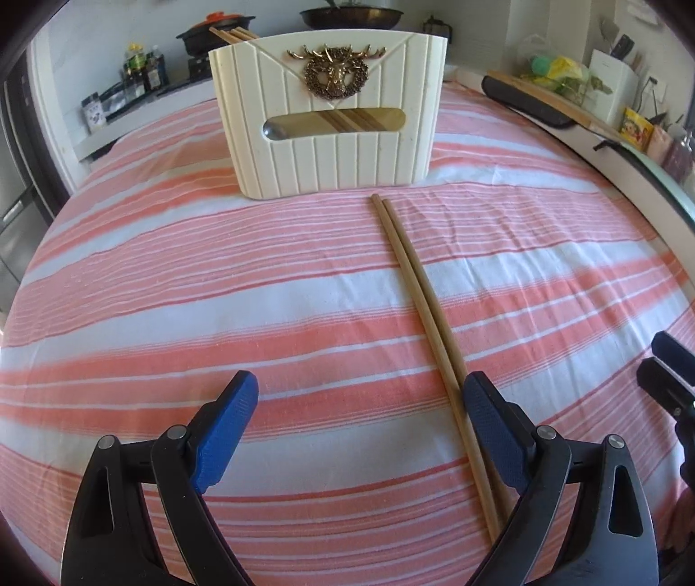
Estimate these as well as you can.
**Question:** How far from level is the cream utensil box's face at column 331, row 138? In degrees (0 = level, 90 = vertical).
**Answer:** 89 degrees

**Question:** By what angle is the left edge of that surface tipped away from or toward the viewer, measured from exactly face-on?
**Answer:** 5 degrees toward the viewer

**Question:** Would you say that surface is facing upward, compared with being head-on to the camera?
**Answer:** no

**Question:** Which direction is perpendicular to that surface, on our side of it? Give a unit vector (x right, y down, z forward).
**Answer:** x=0.14, y=0.80, z=-0.59

